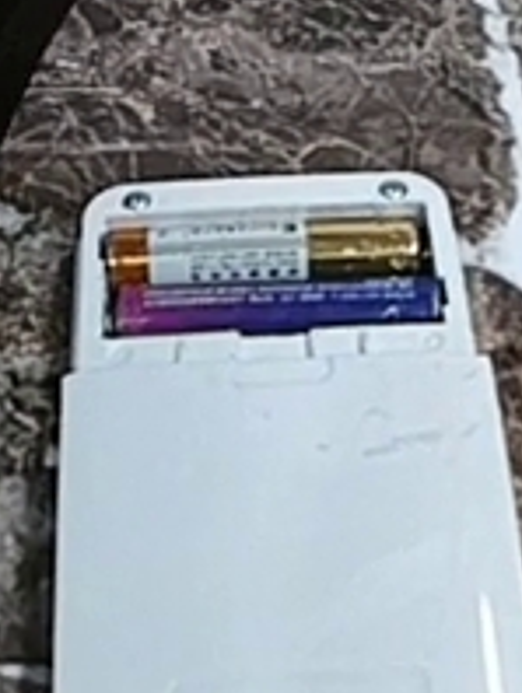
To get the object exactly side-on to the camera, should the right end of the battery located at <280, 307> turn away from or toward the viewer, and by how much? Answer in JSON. {"turn": "toward", "degrees": 1}
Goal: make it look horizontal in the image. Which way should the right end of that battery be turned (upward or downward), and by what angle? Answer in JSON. {"turn": "down", "degrees": 3}
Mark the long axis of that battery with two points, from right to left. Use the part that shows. <443, 301> and <116, 316>
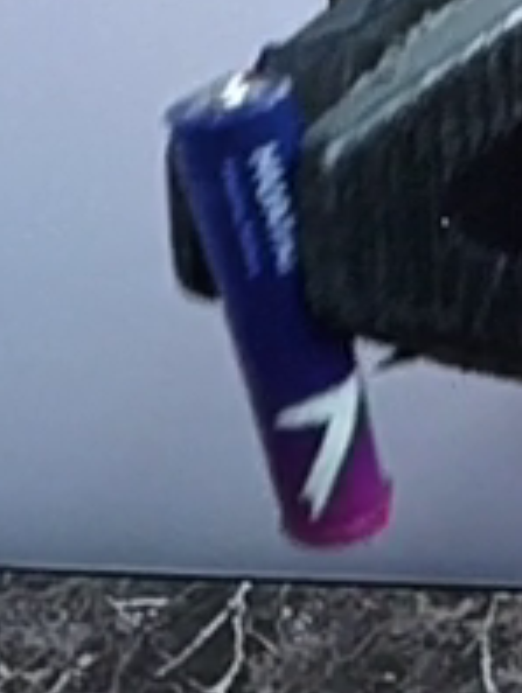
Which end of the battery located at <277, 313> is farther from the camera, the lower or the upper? Lower.
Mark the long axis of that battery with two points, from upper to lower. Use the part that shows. <203, 83> and <347, 545>
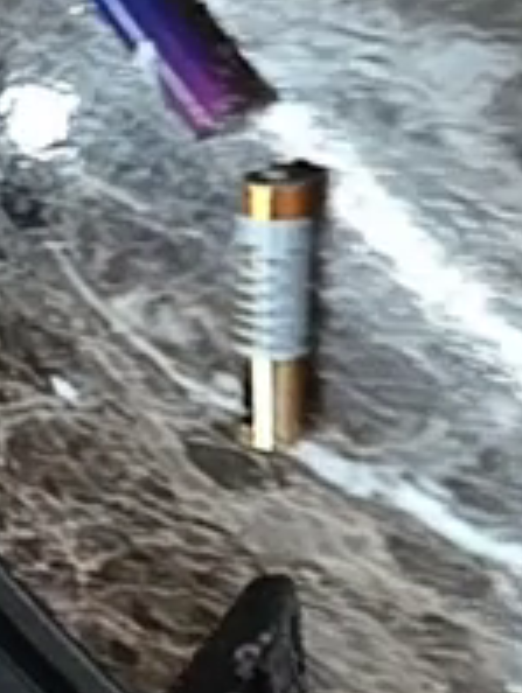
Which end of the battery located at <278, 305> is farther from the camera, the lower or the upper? Lower.
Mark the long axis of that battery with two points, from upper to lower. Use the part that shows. <282, 161> and <276, 450>
